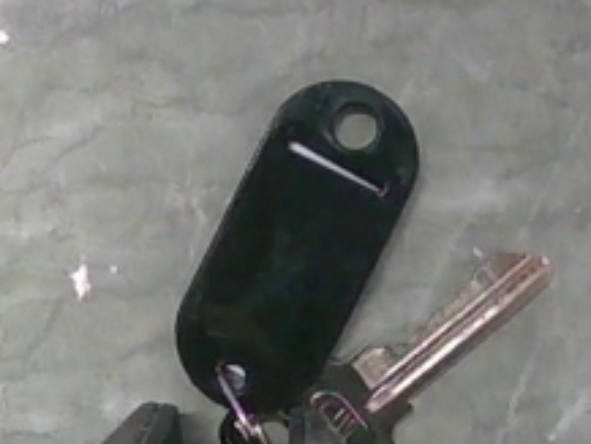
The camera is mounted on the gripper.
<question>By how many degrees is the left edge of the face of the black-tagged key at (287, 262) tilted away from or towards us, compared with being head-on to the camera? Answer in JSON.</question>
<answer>{"direction": "towards", "degrees": 1}</answer>
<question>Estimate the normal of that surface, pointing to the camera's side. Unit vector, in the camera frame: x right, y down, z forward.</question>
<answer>x=0.02, y=-0.03, z=-1.00</answer>
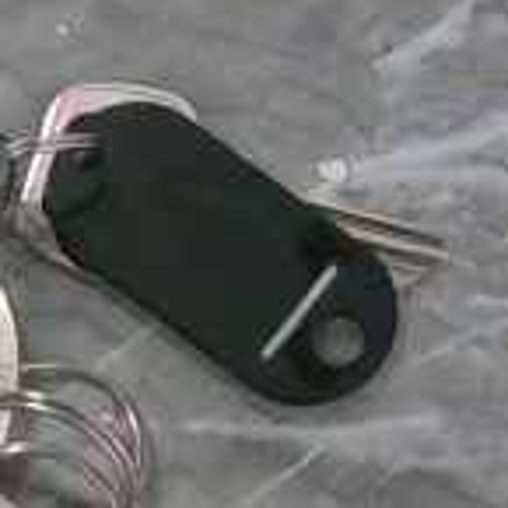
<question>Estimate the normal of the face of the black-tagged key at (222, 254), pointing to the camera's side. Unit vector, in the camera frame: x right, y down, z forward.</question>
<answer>x=0.00, y=-0.28, z=-0.96</answer>
